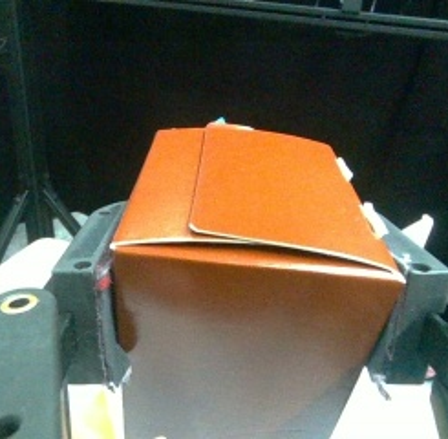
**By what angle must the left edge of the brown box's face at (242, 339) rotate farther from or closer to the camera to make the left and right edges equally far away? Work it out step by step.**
Normal (right, down, forward): (0.01, 0.48, -0.88)
Result: Turn it farther from the camera by 3 deg.

